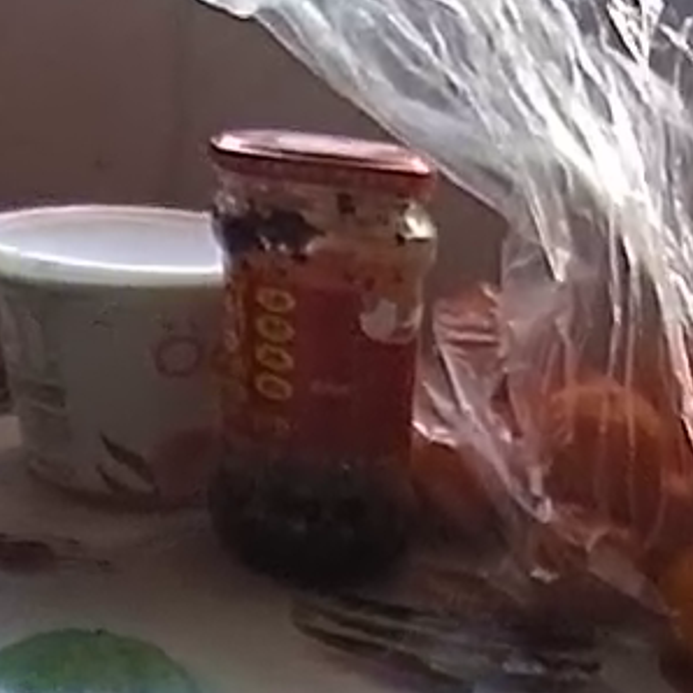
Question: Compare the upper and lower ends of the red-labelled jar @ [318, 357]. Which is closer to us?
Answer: upper

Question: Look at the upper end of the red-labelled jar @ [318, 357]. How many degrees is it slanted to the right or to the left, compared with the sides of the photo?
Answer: right by 1°

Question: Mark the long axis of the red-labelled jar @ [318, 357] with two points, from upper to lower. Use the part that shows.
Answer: [318, 134] and [309, 582]

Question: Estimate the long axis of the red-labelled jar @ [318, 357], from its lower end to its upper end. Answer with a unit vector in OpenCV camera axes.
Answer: [0.07, -0.96, -0.26]

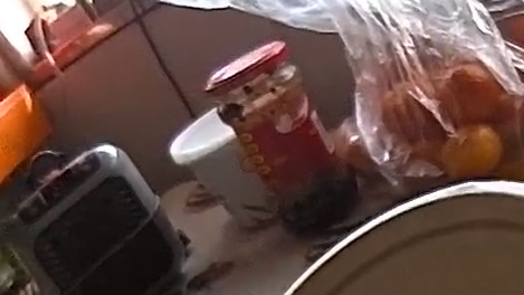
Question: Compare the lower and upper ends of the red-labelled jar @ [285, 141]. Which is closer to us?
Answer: upper

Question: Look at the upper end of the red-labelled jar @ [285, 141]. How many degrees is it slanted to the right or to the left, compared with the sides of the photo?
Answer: left by 29°

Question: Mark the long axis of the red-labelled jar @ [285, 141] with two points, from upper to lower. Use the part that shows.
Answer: [238, 56] and [332, 226]

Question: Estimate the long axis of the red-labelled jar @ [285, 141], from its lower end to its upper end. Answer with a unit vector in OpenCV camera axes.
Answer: [-0.49, -0.83, -0.29]

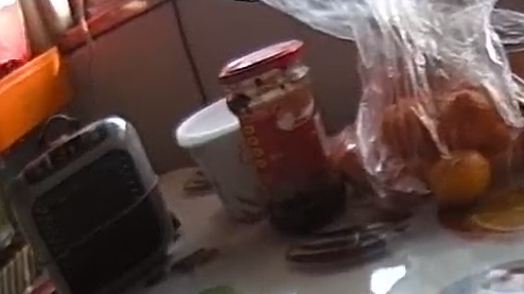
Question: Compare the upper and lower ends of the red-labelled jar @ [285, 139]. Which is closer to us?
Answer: upper

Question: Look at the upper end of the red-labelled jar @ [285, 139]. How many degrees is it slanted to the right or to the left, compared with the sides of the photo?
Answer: left by 18°

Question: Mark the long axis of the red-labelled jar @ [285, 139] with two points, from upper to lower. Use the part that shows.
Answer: [257, 49] and [317, 229]

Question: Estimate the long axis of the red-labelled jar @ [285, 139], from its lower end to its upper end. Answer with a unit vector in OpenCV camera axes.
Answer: [-0.35, -0.89, -0.29]

